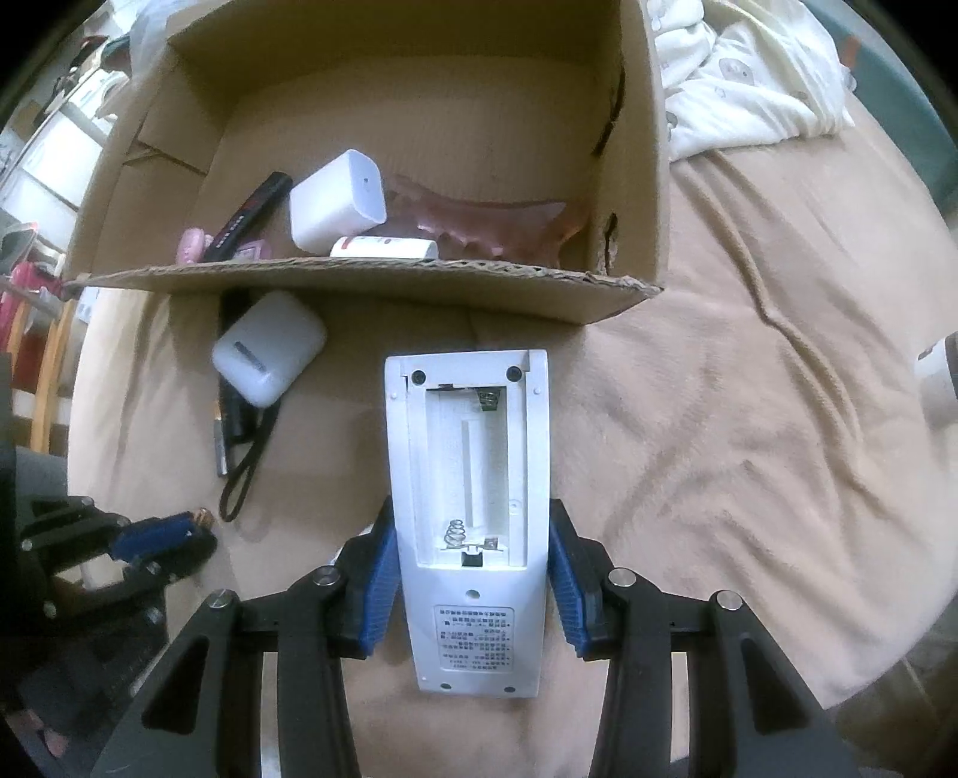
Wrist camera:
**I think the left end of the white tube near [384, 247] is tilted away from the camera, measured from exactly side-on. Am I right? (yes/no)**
Yes.

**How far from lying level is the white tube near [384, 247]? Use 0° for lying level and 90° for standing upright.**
1 degree.

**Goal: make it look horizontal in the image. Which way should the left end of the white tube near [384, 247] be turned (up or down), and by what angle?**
Turn it down by 1 degree.

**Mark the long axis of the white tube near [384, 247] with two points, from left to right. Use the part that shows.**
[330, 248] and [439, 249]

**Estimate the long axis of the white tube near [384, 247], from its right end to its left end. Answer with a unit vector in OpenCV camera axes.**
x=-0.99, y=-0.14, z=0.09

